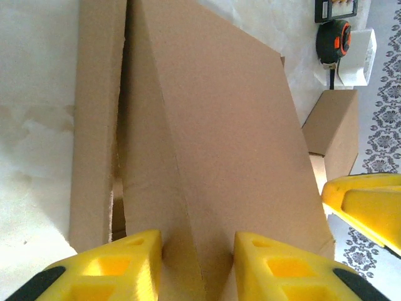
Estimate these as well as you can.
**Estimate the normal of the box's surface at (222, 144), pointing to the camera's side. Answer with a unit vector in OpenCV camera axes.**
(0.70, -0.26, -0.66)

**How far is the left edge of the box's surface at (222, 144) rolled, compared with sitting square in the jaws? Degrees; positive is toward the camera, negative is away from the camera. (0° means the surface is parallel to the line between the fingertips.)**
44

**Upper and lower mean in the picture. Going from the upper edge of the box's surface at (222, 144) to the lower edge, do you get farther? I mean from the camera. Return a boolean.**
False

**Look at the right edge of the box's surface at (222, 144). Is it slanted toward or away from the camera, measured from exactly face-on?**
Away from the camera

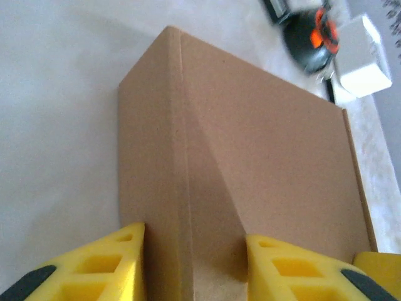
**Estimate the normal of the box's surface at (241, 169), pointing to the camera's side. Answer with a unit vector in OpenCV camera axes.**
(0.60, -0.24, -0.76)

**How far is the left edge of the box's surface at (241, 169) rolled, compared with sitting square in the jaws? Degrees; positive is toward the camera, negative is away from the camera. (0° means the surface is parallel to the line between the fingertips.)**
36

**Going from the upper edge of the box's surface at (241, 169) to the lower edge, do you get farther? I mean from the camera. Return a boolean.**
False

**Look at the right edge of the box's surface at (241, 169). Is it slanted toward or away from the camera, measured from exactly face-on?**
Away from the camera

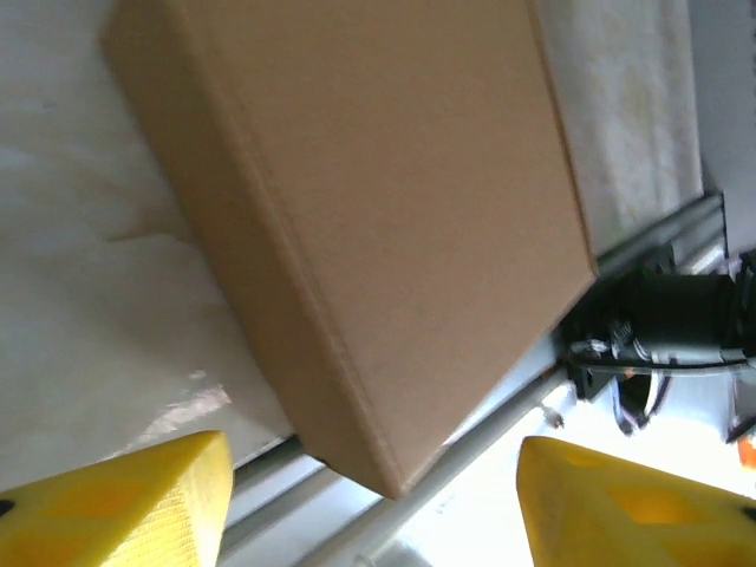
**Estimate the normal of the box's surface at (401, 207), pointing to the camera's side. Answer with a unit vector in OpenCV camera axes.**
(0.65, 0.00, -0.76)

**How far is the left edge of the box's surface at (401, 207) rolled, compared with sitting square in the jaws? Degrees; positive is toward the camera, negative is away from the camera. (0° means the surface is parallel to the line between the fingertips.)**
40

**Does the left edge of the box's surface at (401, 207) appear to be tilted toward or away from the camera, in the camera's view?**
Toward the camera

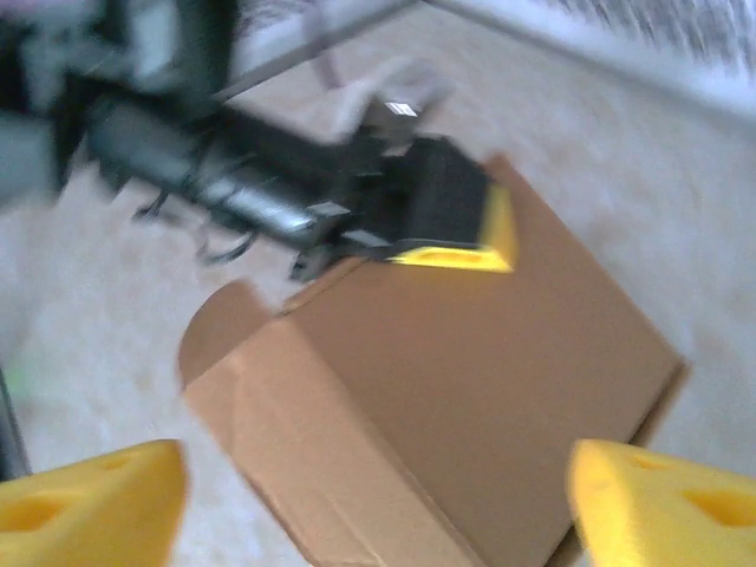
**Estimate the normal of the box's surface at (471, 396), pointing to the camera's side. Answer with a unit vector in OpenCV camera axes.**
(0.34, -0.38, -0.86)

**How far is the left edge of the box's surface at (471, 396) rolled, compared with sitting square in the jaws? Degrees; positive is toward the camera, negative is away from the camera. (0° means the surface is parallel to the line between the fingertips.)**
20

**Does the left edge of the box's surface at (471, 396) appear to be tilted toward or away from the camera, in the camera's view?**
Toward the camera

